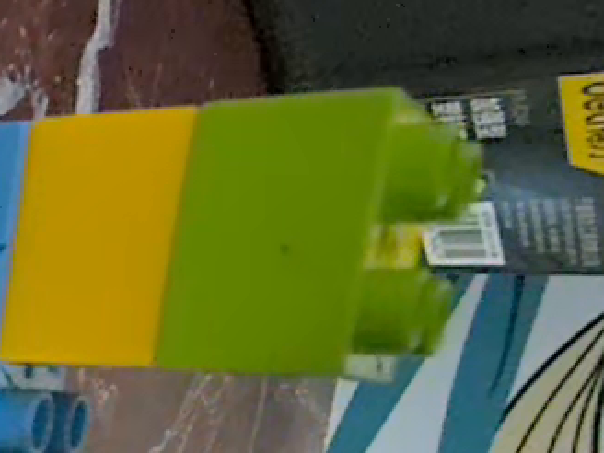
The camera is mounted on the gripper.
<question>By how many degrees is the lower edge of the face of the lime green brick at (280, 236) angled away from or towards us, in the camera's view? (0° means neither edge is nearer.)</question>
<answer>Towards by 3°</answer>
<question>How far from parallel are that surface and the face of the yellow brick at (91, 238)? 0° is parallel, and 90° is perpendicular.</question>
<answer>3°</answer>
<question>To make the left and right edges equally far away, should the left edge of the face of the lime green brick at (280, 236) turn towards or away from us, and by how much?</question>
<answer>Turn it towards us by 2°</answer>
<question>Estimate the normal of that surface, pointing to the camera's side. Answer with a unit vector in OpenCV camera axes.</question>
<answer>(-0.03, -0.06, -1.00)</answer>
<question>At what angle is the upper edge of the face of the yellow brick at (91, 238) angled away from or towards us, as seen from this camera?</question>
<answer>Away by 6°</answer>
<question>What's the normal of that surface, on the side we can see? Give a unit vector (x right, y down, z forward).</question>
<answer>(0.02, -0.10, -0.99)</answer>
